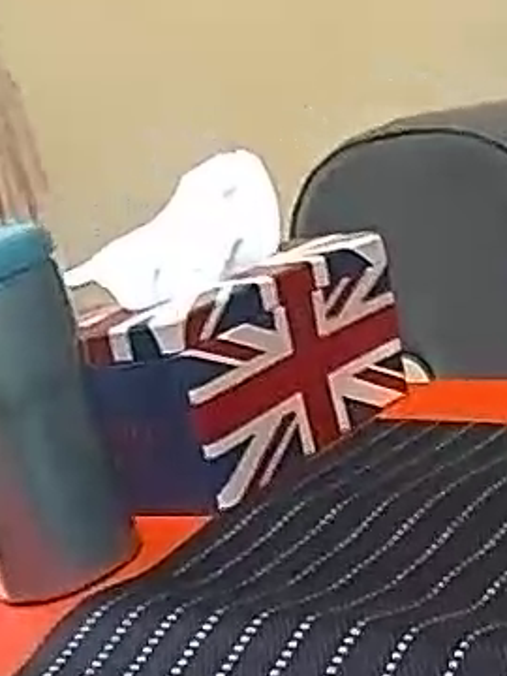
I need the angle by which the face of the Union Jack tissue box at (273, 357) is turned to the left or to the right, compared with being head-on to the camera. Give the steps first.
Normal (right, down, forward): (0.77, -0.04, -0.64)
Result: 51° right.
